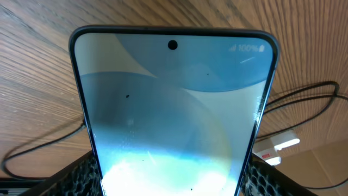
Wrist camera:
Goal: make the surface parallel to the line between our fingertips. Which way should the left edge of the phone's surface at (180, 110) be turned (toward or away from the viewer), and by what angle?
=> Turn it toward the viewer by 1°.
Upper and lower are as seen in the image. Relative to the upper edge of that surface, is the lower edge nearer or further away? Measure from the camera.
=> Further away.
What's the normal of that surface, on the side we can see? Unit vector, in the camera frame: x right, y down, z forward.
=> [-0.02, 0.41, -0.91]
